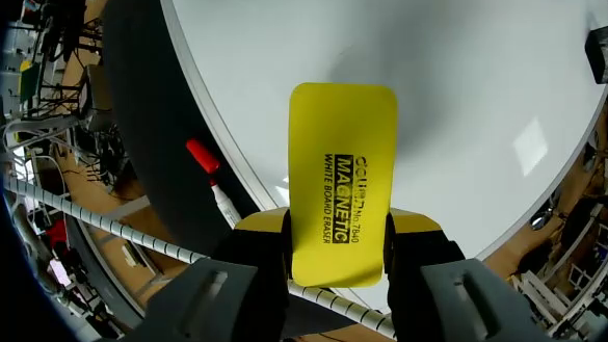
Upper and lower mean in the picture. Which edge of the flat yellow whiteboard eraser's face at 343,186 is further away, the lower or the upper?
Lower

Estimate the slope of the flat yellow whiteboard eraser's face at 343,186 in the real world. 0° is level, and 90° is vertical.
8°

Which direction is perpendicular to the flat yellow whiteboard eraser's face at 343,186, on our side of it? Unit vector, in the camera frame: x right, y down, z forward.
x=-0.12, y=0.17, z=-0.98

